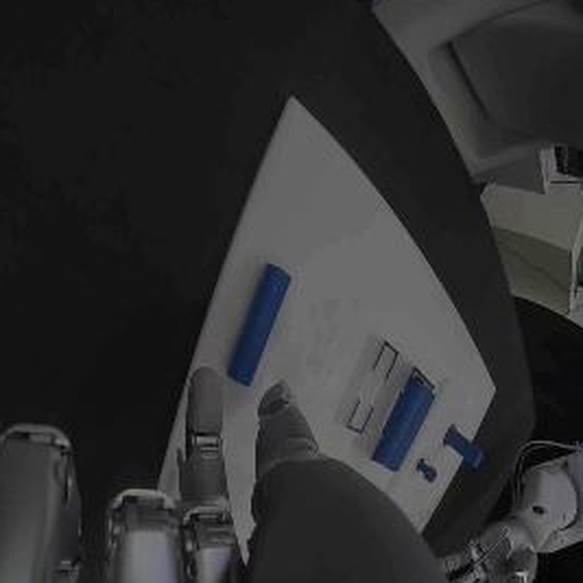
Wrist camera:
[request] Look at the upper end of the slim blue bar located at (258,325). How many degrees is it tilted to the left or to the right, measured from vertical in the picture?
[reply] 21° right.
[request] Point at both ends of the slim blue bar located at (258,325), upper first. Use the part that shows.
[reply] (280,269) and (237,381)
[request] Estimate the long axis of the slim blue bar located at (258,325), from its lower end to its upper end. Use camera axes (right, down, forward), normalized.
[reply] (0.44, -0.88, 0.16)
